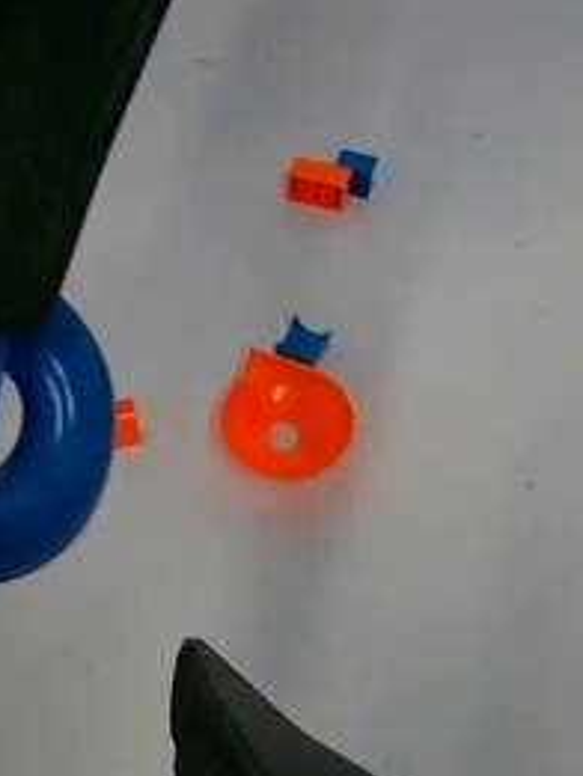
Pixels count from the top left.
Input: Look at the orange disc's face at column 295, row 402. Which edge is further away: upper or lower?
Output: upper
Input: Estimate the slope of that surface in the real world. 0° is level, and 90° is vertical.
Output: 12 degrees
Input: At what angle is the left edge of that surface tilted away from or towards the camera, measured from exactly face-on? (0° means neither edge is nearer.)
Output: towards by 5 degrees
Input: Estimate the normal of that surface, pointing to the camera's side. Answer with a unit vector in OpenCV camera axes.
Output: [0.08, -0.34, -0.94]
